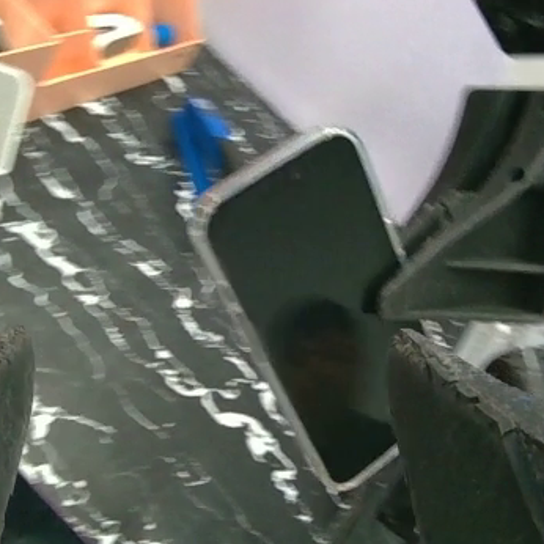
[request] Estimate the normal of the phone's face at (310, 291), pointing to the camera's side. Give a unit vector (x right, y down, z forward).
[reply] [0.42, 0.26, -0.87]
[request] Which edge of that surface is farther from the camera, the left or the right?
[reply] the right edge
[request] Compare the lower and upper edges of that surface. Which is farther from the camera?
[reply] the lower edge
